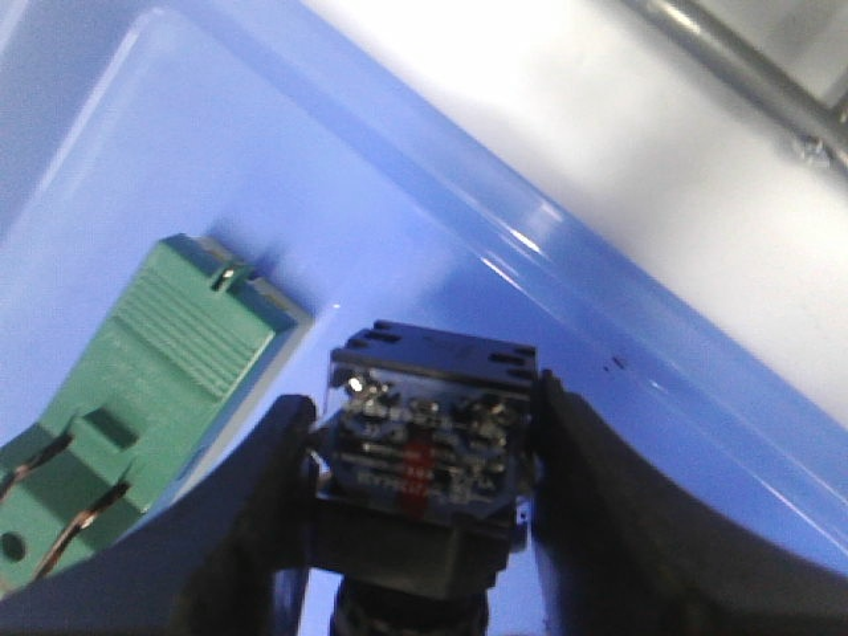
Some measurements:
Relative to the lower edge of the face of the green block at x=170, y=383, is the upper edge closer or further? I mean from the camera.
closer
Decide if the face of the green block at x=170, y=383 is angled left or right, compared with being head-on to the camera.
left
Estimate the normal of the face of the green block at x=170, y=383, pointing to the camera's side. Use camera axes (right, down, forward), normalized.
(-0.13, 0.18, -0.97)
